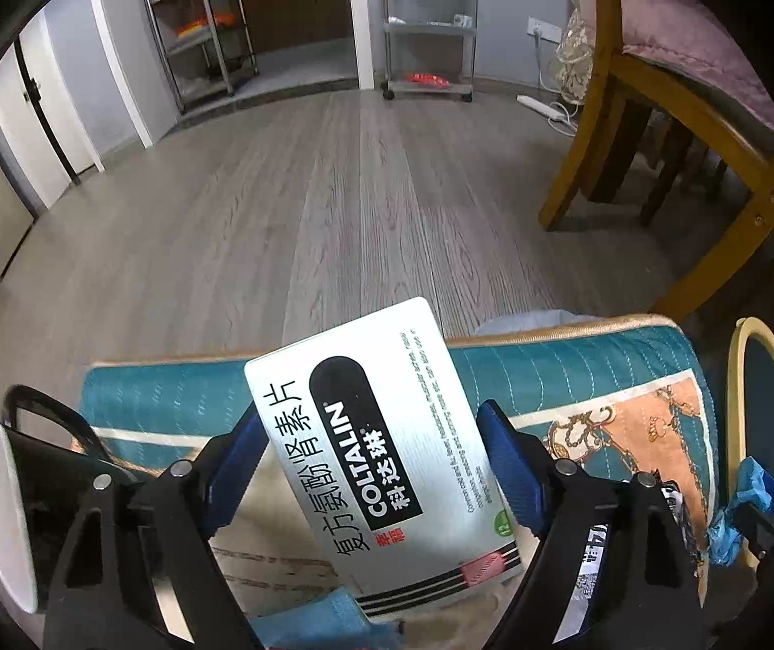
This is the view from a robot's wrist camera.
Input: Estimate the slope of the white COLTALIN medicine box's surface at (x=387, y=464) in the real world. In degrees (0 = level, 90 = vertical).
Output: 18°
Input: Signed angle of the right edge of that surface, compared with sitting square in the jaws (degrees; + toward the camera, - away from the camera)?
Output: 1
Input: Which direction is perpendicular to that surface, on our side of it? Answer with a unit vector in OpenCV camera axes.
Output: x=0.03, y=-0.22, z=-0.98
